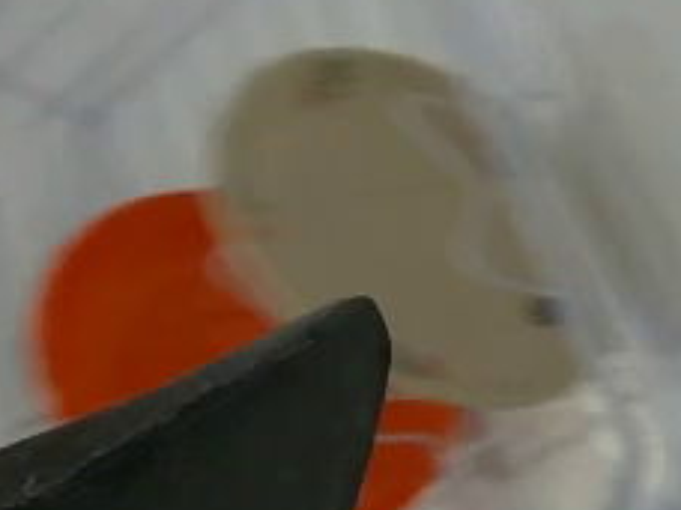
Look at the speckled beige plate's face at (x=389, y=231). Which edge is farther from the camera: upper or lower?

Upper.

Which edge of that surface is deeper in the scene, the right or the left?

Right.

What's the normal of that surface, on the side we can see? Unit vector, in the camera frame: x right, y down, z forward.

x=0.32, y=-0.48, z=-0.81

